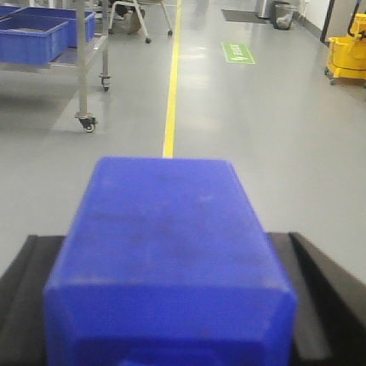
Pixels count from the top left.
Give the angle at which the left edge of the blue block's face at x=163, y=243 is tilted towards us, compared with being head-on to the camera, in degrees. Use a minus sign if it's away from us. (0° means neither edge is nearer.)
4

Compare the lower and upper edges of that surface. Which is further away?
Upper.

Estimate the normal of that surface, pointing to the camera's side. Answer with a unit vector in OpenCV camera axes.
(0.06, -0.89, -0.45)

